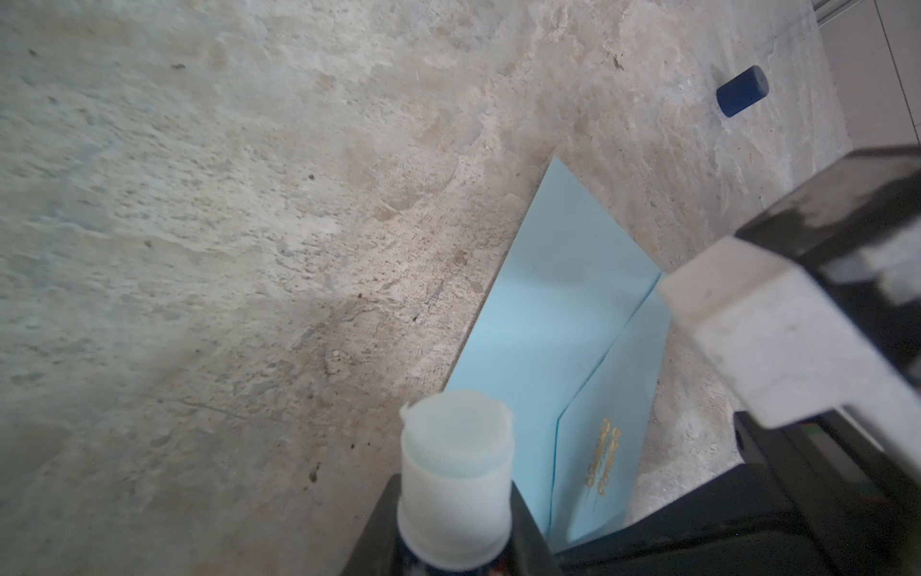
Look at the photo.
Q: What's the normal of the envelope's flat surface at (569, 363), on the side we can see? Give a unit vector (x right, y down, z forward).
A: (0.48, -0.22, -0.85)
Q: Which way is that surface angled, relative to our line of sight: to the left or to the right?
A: To the right
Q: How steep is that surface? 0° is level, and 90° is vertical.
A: 0°
